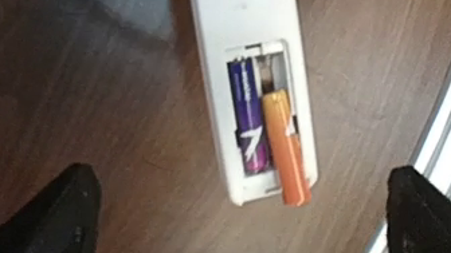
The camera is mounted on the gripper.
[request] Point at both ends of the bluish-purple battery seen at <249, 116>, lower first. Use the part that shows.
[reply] <257, 173> and <241, 59>
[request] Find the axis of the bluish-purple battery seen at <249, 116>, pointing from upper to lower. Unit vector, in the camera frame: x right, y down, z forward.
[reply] x=0.15, y=0.93, z=0.35
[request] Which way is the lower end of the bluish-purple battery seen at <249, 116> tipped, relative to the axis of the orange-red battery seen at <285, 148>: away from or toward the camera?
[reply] Away from the camera.
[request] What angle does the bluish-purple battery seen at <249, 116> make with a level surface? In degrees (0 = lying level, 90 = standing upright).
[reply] 12°.
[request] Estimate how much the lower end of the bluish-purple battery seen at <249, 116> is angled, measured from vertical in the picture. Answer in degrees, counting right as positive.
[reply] 9
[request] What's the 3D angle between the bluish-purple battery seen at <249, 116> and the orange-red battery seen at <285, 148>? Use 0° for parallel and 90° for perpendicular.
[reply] 12°.
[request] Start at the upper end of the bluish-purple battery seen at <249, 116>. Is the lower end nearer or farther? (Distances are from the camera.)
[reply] Farther.
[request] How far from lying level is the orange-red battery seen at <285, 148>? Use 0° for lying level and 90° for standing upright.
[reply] 0°.
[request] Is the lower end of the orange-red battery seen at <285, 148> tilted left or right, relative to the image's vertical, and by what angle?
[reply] 14° right.
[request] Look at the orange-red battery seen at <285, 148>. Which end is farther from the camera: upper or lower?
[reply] The lower end.
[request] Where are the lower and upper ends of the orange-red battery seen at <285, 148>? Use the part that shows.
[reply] <299, 205> and <271, 91>
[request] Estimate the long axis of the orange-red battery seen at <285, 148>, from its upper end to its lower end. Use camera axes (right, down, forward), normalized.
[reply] x=0.23, y=0.96, z=0.16
